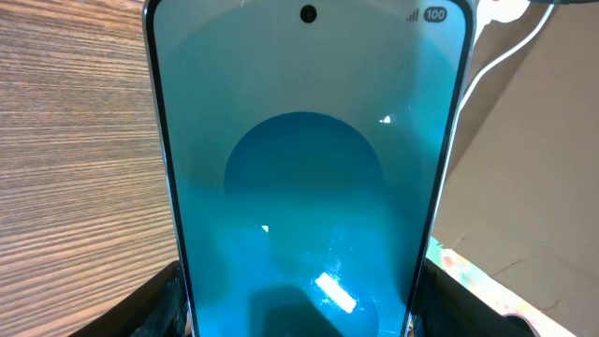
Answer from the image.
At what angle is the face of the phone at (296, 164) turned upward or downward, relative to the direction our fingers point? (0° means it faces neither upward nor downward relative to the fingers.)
6° up
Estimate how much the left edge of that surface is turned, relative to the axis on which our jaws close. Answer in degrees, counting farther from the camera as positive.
0
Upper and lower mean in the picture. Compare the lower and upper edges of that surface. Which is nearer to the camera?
upper
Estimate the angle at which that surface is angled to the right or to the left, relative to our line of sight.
1° left
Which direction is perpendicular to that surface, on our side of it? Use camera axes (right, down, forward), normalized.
[-0.01, 0.35, -0.94]
